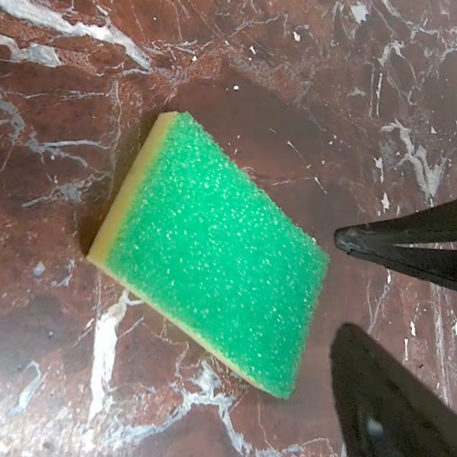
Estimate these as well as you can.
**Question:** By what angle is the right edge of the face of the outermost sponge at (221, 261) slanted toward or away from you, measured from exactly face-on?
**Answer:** 43° away from me

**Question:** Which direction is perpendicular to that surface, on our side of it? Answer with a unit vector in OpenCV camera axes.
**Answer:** (0.69, 0.07, -0.72)

